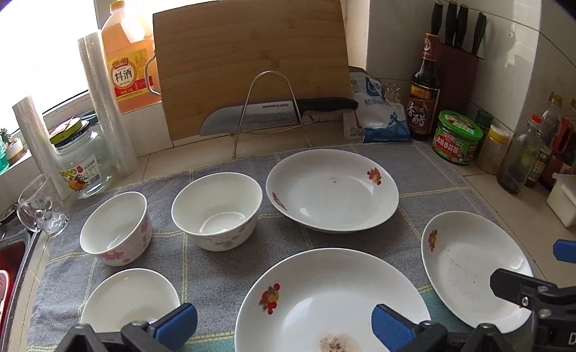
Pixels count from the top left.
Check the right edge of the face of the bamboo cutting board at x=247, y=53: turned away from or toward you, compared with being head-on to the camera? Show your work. Normal (right, down, forward): x=0.29, y=0.25, z=-0.93
Result: away from me
